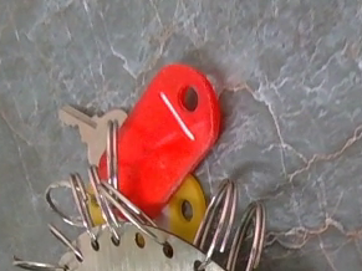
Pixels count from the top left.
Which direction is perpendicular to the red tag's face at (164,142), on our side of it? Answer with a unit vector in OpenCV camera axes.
(-0.74, 0.07, -0.67)
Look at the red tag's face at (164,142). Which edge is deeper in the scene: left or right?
Left
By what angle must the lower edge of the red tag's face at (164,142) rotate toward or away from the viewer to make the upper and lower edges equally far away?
Turn it toward the viewer by 7 degrees
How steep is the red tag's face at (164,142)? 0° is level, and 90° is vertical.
5 degrees
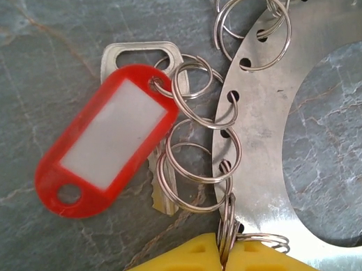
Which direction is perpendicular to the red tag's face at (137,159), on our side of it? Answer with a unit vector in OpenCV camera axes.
(0.19, 0.06, -0.98)
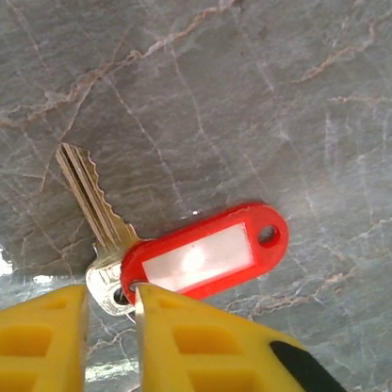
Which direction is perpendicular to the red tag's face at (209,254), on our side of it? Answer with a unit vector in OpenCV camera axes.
(0.30, 0.33, -0.90)
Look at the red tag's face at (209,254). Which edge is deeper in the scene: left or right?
Right
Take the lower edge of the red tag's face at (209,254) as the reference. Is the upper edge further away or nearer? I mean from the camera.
Nearer
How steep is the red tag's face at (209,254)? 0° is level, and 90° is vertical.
3 degrees
